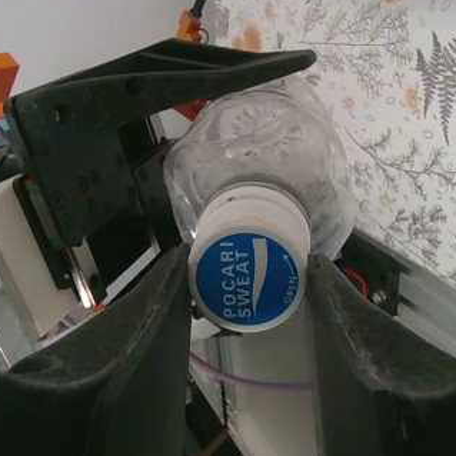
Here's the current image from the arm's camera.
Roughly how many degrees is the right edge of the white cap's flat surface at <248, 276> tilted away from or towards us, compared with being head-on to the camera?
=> towards by 3°
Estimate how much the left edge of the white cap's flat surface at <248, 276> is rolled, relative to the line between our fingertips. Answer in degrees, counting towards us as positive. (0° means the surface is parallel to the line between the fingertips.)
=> -1
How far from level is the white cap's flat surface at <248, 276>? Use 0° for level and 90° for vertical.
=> 62°
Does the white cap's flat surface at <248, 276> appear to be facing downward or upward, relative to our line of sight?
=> down
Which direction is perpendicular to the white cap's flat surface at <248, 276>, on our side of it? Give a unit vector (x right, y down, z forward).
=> [-0.08, 0.30, -0.95]
